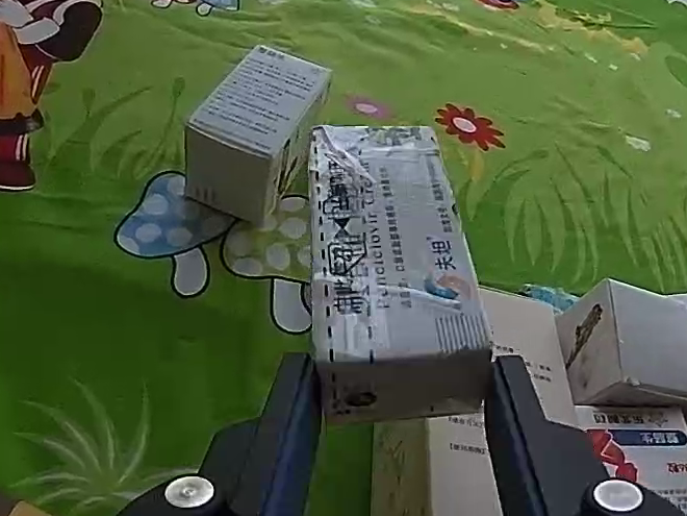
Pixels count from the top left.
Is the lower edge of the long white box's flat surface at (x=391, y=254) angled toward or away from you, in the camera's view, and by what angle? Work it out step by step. Normal (right, down, forward): x=-0.03, y=-0.68, z=-0.73
Result: Toward me by 43°
